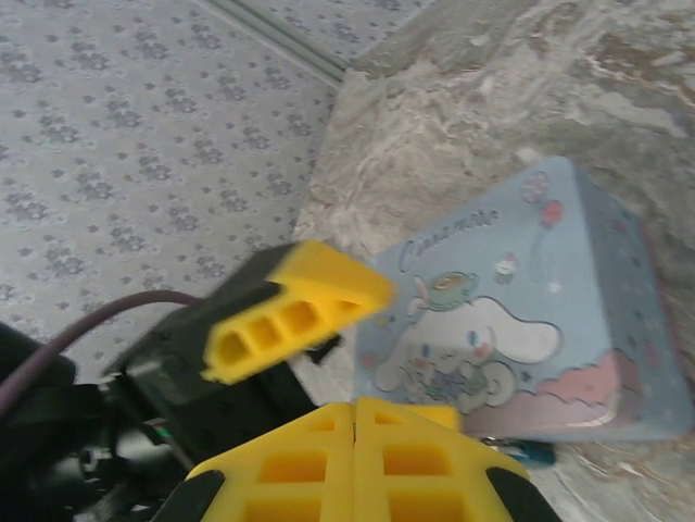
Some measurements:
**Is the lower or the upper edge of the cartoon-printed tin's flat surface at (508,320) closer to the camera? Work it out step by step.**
Normal (right, down, forward): [-0.82, -0.30, -0.48]
Result: lower

